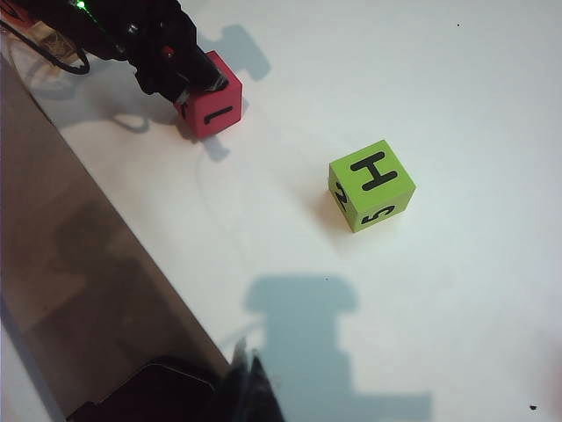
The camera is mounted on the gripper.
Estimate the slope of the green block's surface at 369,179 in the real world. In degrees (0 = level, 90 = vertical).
0 degrees
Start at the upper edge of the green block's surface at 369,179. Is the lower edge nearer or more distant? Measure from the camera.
Nearer
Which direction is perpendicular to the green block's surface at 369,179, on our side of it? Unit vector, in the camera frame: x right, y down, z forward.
x=-0.09, y=-0.37, z=-0.92
